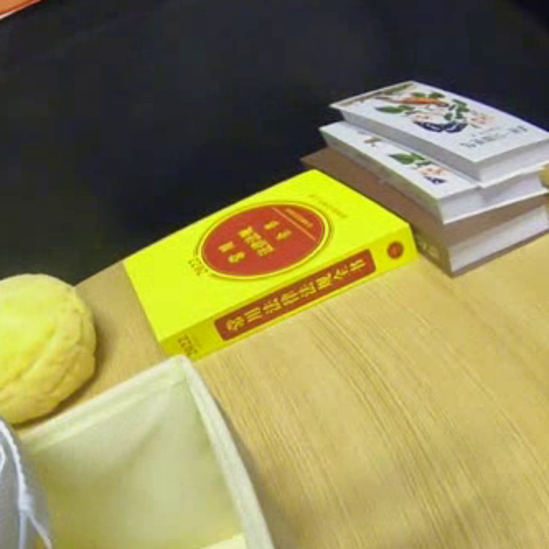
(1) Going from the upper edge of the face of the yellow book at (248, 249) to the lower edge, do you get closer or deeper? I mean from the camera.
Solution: Closer.
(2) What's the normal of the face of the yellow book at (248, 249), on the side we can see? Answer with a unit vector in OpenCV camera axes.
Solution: x=-0.32, y=-0.76, z=-0.56
